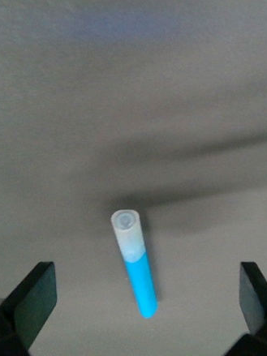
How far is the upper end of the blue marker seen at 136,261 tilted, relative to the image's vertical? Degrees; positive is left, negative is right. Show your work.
Ends: upper 122,209; lower 151,317
Result: 15
